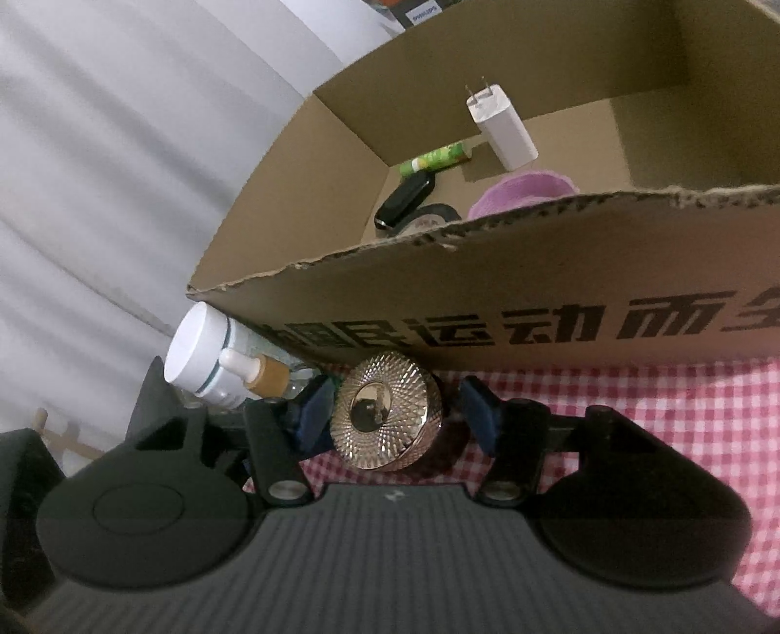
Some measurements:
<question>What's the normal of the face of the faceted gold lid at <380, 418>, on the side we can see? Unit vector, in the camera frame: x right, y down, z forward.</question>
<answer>[-0.50, -0.45, -0.74]</answer>
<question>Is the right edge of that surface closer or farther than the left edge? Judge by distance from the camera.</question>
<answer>Closer.</answer>
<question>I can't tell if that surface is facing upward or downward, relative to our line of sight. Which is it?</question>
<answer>Up.</answer>
